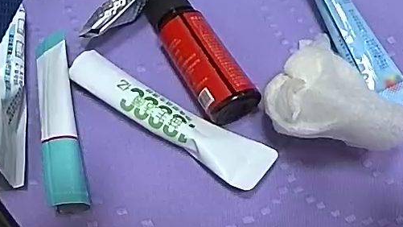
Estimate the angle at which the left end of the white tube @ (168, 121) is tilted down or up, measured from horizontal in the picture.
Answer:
up by 31 degrees
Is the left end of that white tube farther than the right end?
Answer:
yep
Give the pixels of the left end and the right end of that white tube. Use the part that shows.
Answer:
(76, 58) and (266, 174)
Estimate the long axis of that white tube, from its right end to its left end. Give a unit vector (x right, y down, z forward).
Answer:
(-0.83, -0.51, 0.23)
